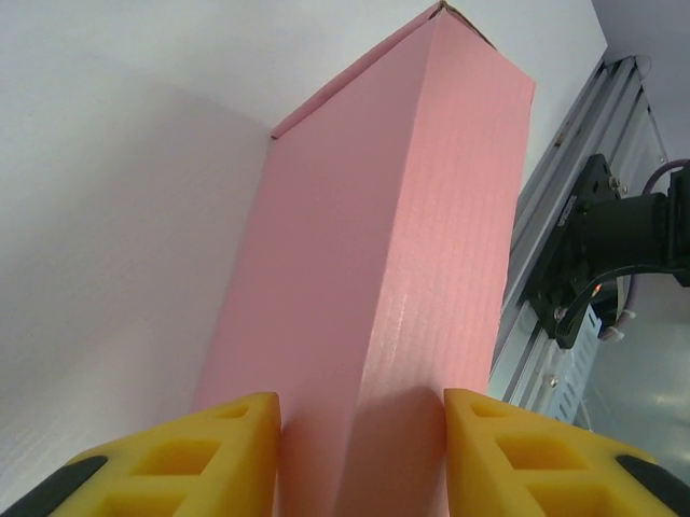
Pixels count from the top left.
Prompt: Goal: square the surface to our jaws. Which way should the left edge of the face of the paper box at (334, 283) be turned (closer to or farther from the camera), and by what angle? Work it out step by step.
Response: Normal (right, down, forward): x=-0.81, y=-0.33, z=-0.49
Line between the fingertips: x=1.00, y=0.00, z=-0.01
Result: Turn it 53° closer to the camera

